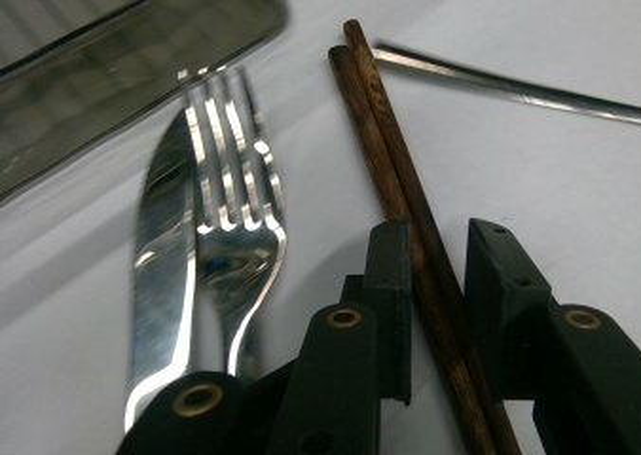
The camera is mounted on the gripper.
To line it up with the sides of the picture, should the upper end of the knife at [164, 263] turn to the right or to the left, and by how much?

Turn it 4 deg to the left.

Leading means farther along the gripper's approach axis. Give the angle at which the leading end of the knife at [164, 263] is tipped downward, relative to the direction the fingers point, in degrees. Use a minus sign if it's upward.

-53

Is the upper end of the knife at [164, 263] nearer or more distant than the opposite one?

More distant.

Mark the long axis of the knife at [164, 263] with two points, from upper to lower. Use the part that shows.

[176, 111] and [152, 425]

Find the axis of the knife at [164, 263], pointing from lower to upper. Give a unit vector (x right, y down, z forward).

(-0.05, -0.94, 0.35)

